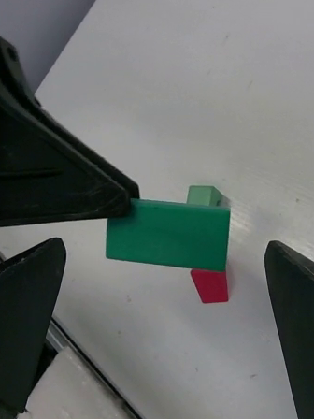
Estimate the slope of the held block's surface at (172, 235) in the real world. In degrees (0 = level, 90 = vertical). 29 degrees
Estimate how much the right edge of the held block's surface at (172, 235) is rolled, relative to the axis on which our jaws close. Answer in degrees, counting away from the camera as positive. -8
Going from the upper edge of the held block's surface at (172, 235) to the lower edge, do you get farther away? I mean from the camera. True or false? true
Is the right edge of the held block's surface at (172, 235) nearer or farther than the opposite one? nearer
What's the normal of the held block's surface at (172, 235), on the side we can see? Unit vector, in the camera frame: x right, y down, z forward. (-0.19, 0.11, -0.98)
